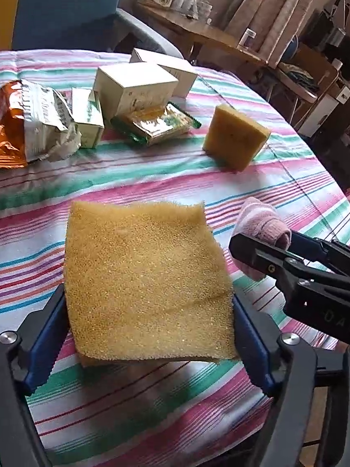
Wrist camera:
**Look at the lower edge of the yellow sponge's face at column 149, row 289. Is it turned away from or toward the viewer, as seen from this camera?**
toward

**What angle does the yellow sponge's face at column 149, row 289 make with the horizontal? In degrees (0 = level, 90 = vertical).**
13 deg

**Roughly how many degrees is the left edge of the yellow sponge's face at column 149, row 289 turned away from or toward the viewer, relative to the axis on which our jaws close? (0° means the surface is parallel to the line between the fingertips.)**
5 deg toward

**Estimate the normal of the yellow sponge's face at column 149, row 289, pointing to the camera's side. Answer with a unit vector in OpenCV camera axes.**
[0.19, -0.51, -0.84]

